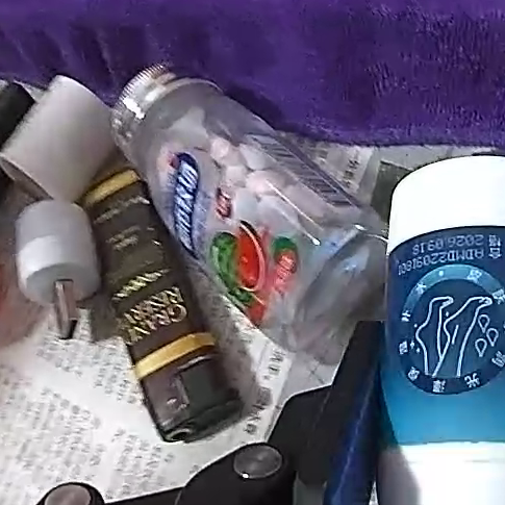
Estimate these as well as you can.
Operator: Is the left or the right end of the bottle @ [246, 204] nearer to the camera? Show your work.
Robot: Ends: right [369, 321]; left [129, 81]
Axis, left to right (right, down, forward): (0.60, 0.60, -0.53)
Result: the right end
